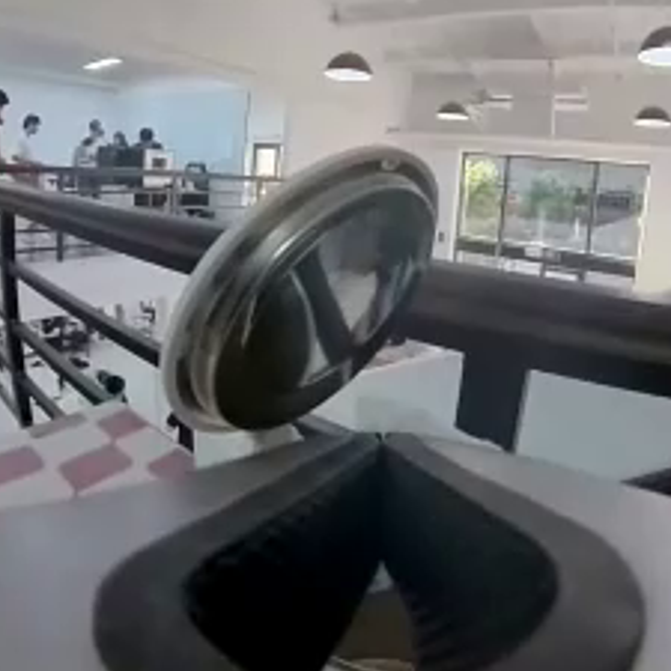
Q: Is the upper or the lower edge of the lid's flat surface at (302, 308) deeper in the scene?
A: The lower edge
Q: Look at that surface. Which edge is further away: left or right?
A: The right edge
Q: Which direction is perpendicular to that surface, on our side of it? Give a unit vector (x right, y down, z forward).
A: (0.67, 0.60, -0.44)
